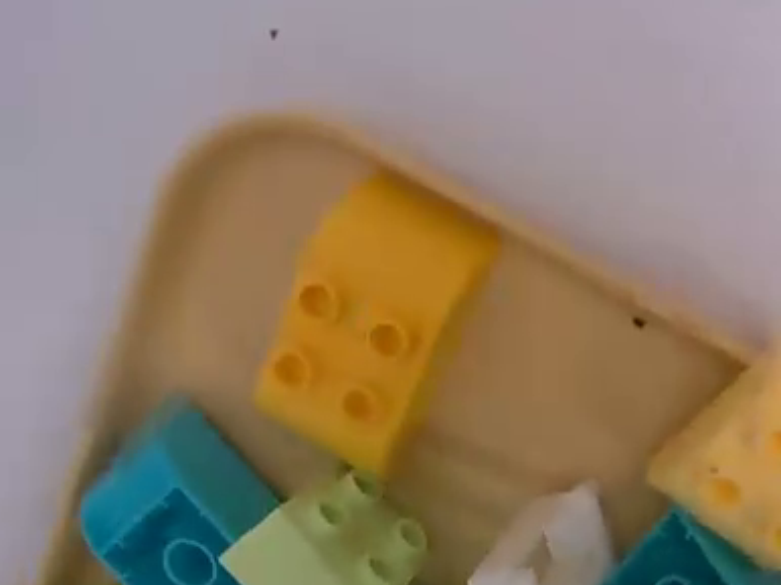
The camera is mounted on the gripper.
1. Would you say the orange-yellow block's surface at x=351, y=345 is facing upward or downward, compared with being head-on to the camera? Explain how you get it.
Normal (right, down, forward): x=-0.40, y=0.07, z=-0.91
Result: downward
